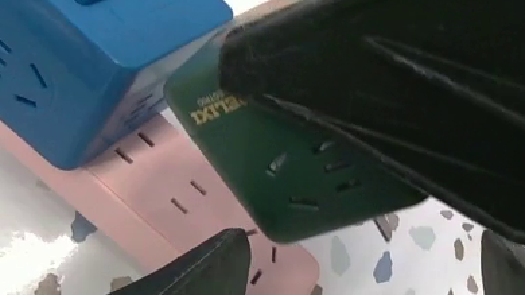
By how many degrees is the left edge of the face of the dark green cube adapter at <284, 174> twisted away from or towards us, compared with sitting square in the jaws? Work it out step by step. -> Normal (right, down, forward): [-0.31, 0.49, -0.82]
Line between the fingertips: [0.97, 0.00, -0.22]
Result: 7 degrees away
